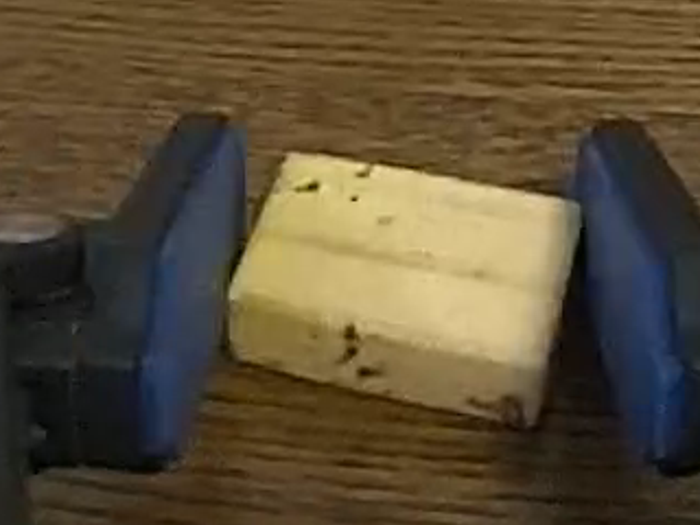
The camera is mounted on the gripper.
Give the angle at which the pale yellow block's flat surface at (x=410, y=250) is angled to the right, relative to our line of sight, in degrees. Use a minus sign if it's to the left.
-2
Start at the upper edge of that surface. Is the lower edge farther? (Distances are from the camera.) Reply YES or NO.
NO
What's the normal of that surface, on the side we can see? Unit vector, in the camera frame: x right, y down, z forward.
x=-0.05, y=-0.64, z=-0.77
